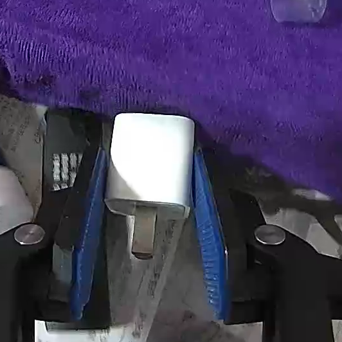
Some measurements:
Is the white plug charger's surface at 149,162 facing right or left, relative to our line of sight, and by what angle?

5 degrees left

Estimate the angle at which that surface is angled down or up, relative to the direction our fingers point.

45 degrees up

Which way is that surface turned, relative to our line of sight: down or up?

up

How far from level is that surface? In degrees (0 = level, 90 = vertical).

3 degrees

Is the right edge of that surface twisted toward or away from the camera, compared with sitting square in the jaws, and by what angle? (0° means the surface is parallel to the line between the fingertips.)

5 degrees toward the camera

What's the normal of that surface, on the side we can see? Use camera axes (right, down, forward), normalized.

x=-0.04, y=-0.24, z=-0.97

